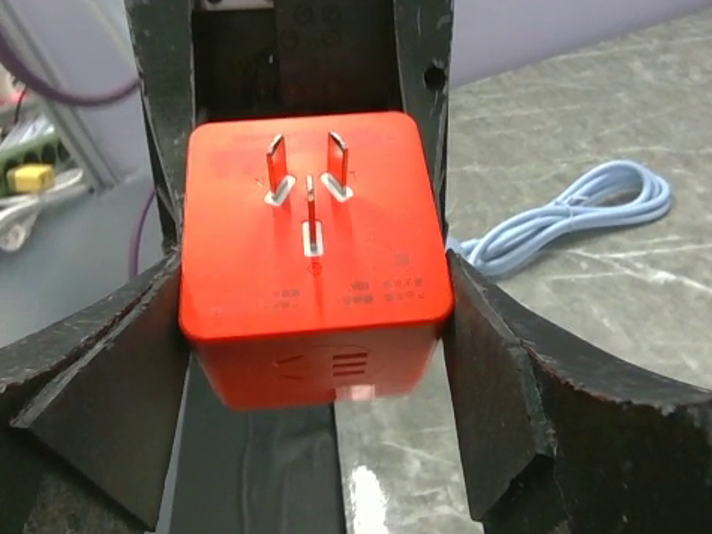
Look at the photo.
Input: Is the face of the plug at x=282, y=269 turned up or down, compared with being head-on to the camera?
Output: up
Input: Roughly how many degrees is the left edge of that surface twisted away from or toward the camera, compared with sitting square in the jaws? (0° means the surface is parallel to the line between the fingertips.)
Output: 0°
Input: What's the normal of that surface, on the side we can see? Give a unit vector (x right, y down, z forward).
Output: [0.02, -0.43, -0.90]
